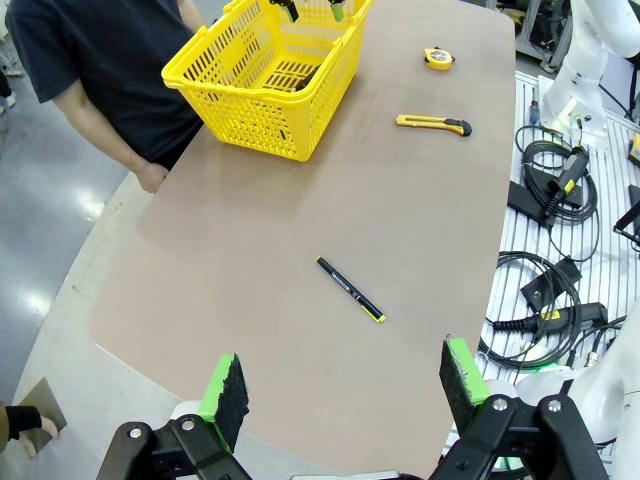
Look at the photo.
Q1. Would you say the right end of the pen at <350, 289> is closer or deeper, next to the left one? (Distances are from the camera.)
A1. closer

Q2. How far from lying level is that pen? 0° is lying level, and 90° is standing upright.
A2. 1°

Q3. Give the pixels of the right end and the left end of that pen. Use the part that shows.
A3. <383, 320> and <318, 257>

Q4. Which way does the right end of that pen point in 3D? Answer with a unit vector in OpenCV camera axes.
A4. [0.68, 0.65, -0.35]

